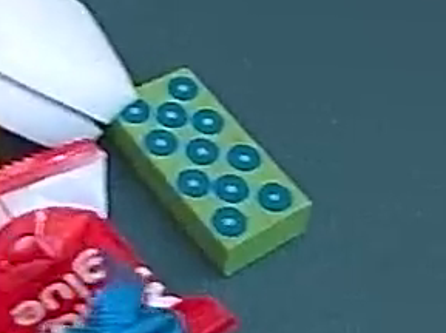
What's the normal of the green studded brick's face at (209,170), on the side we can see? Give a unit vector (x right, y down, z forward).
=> x=0.11, y=-0.61, z=-0.79
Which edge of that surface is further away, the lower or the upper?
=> The upper edge
